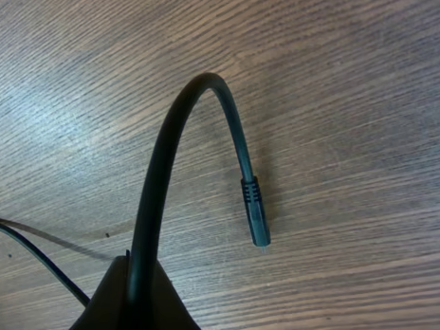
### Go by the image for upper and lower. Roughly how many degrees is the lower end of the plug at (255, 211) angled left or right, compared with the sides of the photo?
right by 12 degrees

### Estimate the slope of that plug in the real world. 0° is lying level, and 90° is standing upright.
2 degrees

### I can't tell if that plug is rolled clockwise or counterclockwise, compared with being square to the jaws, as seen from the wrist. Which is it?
counterclockwise

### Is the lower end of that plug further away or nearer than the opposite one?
further away

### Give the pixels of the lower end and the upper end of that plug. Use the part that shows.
(263, 247) and (248, 177)

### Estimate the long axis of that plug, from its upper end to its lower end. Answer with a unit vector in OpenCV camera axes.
[0.21, 0.92, 0.32]

